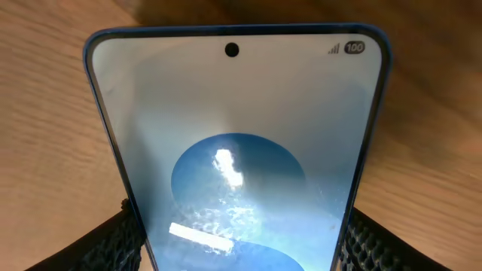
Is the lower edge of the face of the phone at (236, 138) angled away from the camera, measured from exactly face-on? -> yep
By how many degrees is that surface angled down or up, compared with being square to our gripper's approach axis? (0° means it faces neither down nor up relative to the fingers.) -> down by 3 deg
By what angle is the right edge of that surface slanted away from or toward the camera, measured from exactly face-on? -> toward by 5 deg
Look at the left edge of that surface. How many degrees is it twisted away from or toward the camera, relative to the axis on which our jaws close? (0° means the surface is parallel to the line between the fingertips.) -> away by 3 deg
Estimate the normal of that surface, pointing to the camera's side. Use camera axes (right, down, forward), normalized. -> x=-0.06, y=0.48, z=-0.87
